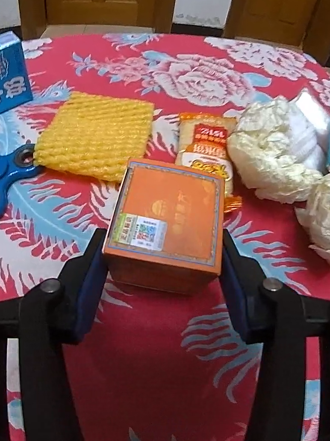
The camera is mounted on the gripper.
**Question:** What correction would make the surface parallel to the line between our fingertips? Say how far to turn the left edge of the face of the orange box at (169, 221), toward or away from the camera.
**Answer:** Turn it away from the camera by 7 degrees.

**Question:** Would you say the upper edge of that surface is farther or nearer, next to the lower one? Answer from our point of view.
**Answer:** Farther.

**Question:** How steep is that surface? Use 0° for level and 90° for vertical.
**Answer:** 4 degrees.

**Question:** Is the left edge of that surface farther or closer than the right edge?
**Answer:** Closer.

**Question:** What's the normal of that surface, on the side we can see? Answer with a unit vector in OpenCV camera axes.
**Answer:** x=0.14, y=-0.39, z=-0.91

